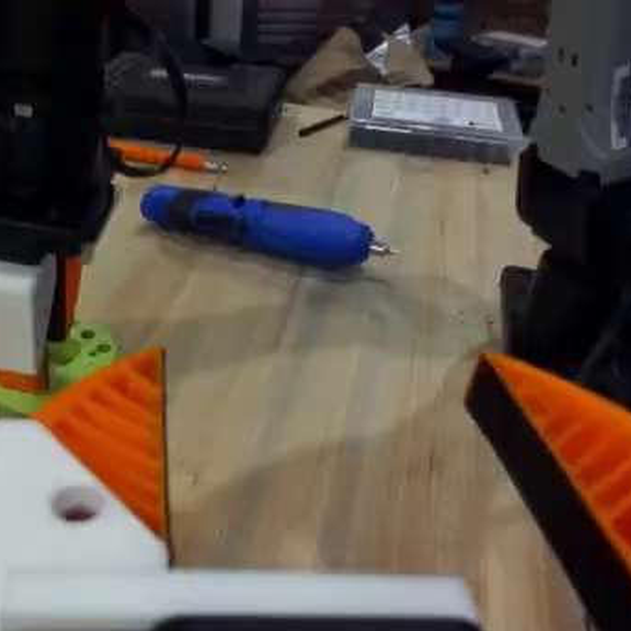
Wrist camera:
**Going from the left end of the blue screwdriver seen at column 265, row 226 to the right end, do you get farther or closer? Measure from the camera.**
Closer.

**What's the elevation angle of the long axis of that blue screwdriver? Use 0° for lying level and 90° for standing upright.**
2°.

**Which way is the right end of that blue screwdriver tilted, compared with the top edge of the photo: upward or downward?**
Down.

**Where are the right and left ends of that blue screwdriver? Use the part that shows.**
column 394, row 253 and column 141, row 200

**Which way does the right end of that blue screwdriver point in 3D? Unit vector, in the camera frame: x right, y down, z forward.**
(0.96, 0.25, -0.16)

